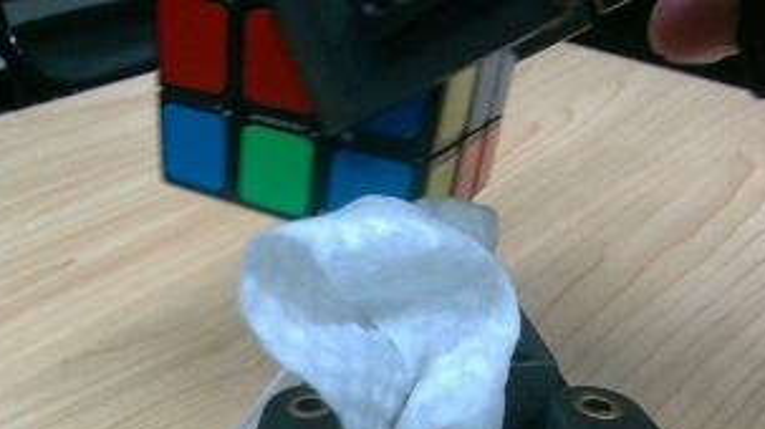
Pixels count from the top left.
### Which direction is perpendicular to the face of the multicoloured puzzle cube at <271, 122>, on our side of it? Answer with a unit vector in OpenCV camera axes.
(-0.39, 0.28, -0.88)

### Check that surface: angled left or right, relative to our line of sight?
left

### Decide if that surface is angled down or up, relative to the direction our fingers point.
down

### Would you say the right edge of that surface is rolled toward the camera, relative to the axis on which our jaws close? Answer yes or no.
yes

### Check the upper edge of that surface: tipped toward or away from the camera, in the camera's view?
toward

